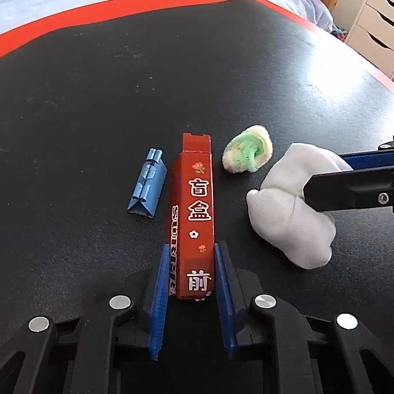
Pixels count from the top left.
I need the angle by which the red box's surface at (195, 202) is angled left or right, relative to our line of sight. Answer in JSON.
{"direction": "right", "degrees": 7}
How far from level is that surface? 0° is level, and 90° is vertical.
2 degrees
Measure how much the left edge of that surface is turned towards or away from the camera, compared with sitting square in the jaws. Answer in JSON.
{"direction": "towards", "degrees": 5}
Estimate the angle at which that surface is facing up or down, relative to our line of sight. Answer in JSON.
{"direction": "up", "degrees": 30}
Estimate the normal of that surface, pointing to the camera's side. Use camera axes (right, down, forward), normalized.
x=0.11, y=-0.51, z=-0.85
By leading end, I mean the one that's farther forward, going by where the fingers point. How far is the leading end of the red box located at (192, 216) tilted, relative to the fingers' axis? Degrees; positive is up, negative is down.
42
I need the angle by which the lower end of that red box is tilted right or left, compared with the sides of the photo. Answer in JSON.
{"direction": "left", "degrees": 2}
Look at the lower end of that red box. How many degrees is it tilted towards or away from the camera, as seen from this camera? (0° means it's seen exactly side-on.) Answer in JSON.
{"direction": "towards", "degrees": 29}
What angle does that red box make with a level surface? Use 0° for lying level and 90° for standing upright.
0 degrees
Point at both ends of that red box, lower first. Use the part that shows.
(189, 299) and (195, 133)
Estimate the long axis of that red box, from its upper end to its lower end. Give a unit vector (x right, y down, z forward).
x=-0.02, y=0.86, z=-0.51
